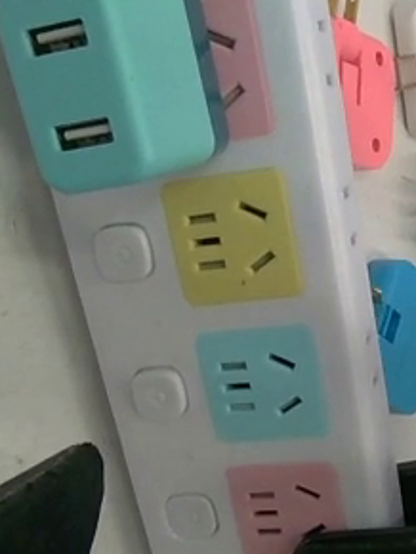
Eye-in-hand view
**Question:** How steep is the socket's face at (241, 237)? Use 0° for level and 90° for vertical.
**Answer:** 63°.

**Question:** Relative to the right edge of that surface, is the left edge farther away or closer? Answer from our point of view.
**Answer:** Farther away.

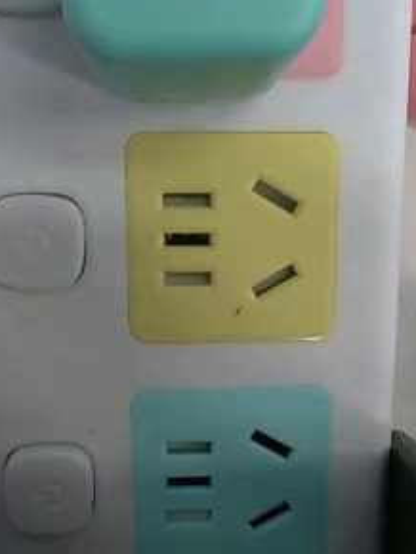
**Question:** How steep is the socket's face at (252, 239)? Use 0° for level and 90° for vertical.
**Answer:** 39°.

